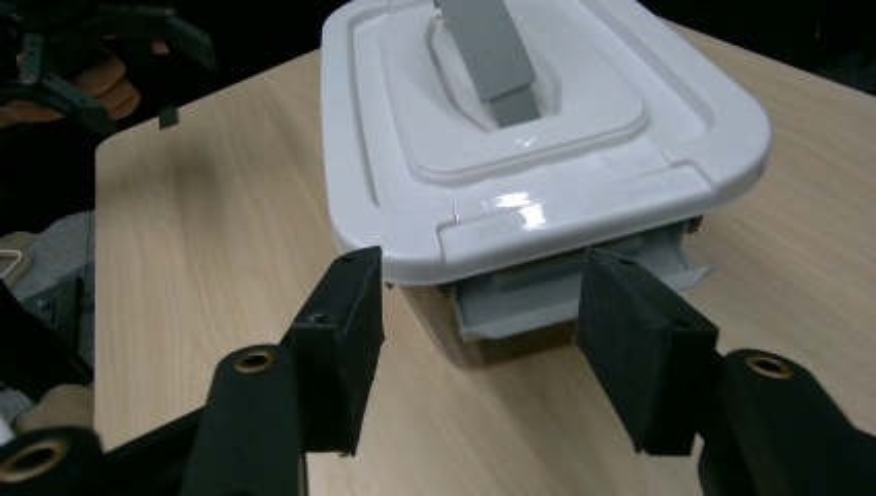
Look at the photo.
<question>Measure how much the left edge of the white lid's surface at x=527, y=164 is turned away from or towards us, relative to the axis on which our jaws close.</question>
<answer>10° away</answer>
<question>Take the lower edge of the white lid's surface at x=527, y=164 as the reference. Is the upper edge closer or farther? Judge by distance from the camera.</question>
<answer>farther</answer>
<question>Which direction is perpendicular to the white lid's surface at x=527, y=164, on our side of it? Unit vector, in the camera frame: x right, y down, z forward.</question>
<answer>(-0.16, -0.61, -0.78)</answer>
